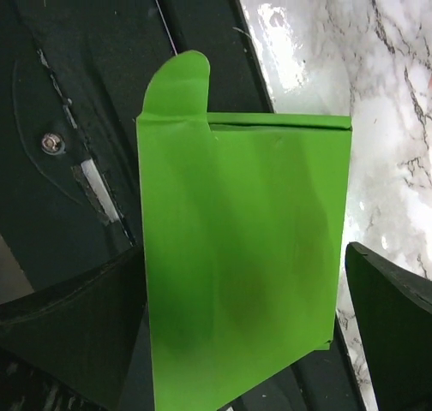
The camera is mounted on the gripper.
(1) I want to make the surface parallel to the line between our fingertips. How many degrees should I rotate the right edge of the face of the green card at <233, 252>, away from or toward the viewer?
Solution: turn it toward the viewer by 38°
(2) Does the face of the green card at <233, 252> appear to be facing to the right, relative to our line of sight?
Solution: yes
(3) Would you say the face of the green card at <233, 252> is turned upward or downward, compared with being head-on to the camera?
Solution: downward
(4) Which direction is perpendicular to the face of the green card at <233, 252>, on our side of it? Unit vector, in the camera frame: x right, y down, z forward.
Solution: x=0.51, y=0.22, z=-0.83
